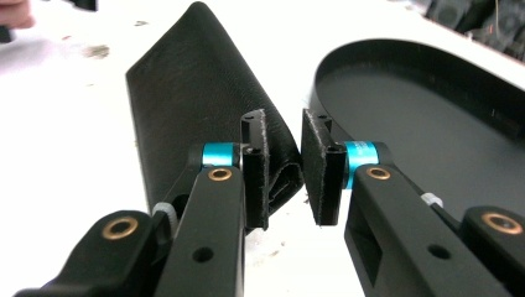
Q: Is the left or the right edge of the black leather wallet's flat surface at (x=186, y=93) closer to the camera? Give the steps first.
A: Normal (right, down, forward): (-0.55, -0.32, -0.77)
Result: Right.
